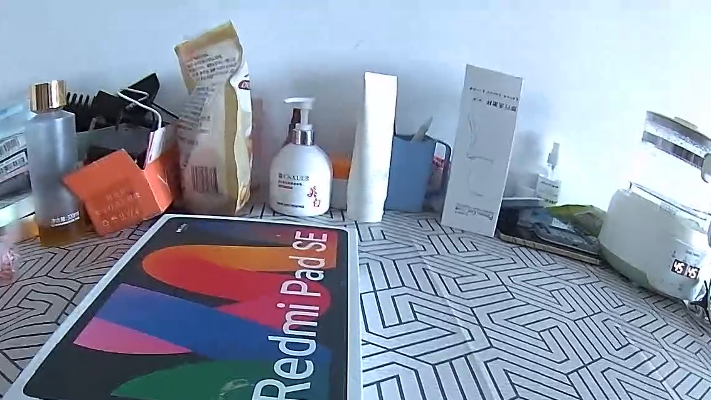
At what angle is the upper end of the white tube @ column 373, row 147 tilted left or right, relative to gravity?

Right by 1 degree

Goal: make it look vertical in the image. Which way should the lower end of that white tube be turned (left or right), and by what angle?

Turn it right by 8 degrees

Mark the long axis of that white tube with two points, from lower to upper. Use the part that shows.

column 363, row 222 and column 382, row 73

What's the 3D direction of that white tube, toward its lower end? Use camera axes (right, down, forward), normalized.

x=-0.13, y=0.96, z=0.23

